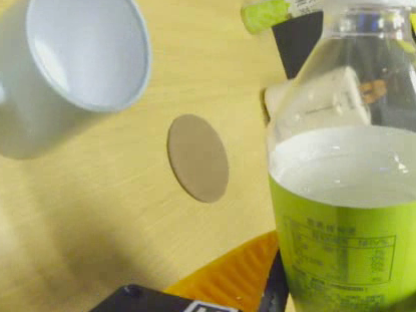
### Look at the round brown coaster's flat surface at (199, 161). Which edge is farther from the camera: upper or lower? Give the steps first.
Normal (right, down, forward): (0.79, -0.27, -0.55)
Result: the upper edge

